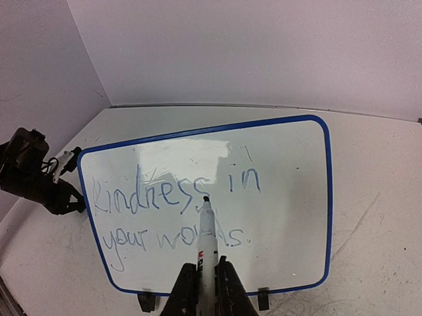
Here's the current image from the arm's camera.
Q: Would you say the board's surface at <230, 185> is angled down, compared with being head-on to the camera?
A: Yes
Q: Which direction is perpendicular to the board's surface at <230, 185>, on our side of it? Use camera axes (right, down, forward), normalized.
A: [-0.15, 0.17, -0.97]
